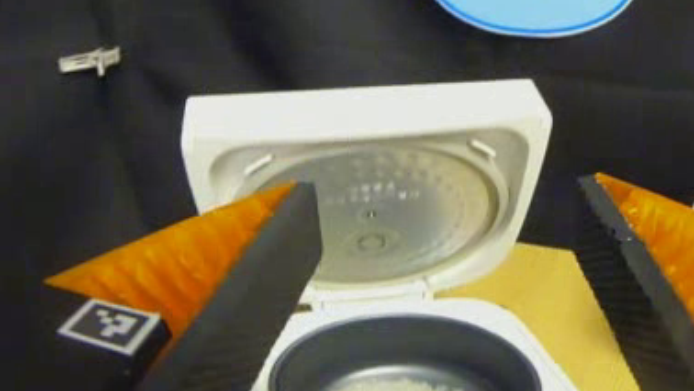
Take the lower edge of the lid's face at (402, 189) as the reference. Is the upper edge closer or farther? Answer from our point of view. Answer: closer
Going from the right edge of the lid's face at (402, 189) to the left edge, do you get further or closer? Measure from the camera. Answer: closer
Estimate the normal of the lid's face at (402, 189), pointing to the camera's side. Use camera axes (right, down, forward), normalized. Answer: [0.13, 0.72, -0.69]
